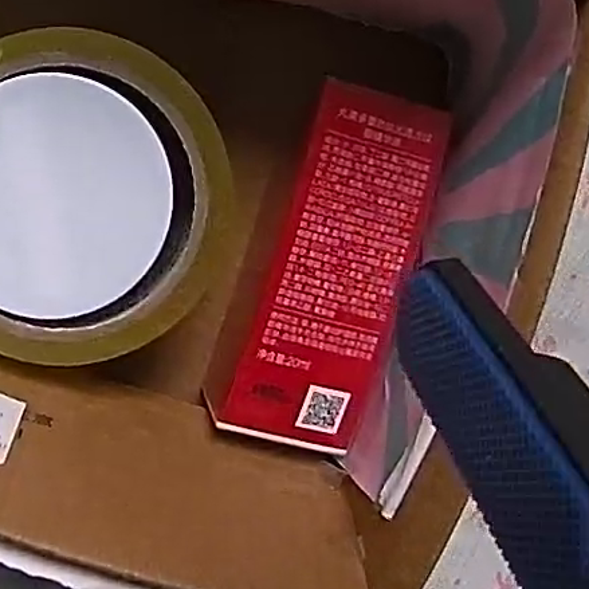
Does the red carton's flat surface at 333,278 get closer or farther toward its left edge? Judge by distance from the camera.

Closer.

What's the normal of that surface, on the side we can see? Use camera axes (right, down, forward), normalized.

[0.21, 0.17, -0.96]

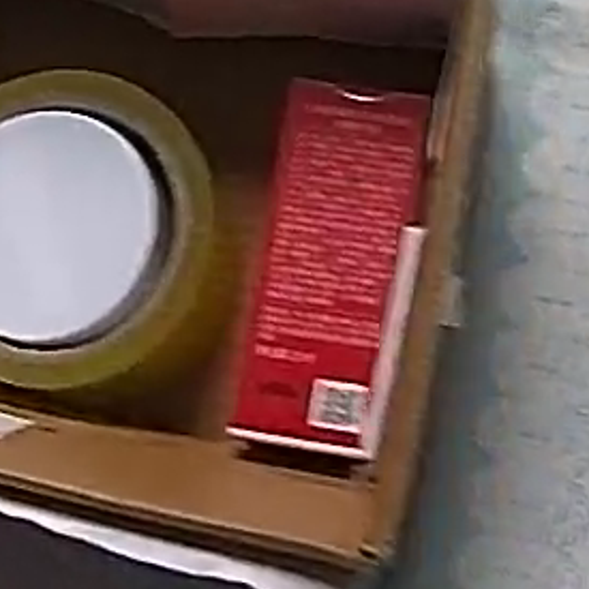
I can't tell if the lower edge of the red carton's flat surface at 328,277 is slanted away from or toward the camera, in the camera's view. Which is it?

Toward.

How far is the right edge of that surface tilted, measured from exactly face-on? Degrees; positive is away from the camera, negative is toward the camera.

-5

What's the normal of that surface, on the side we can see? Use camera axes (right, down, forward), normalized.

[-0.11, -0.19, -0.98]

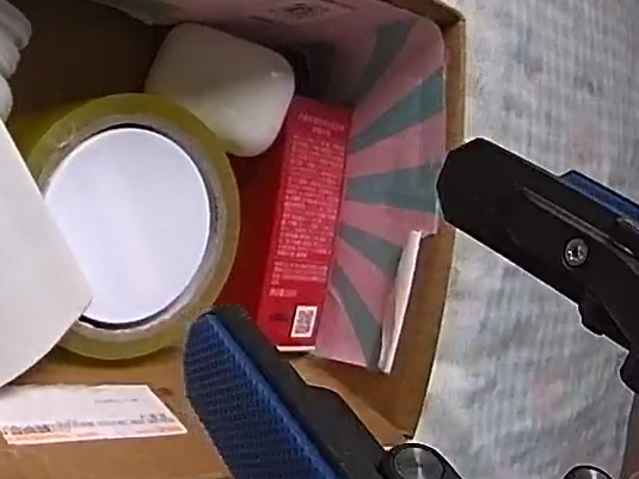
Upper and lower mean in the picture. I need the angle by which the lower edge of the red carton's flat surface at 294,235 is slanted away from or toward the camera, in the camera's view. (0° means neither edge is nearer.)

Away by 8 degrees.

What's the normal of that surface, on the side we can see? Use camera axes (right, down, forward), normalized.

[0.66, 0.11, -0.74]

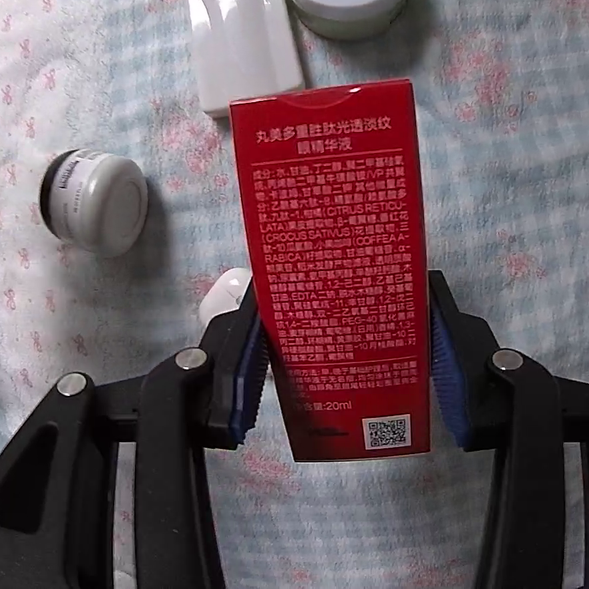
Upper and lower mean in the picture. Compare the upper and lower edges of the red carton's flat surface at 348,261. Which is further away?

Lower.

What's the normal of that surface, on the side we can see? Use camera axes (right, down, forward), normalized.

[-0.15, 0.37, -0.92]

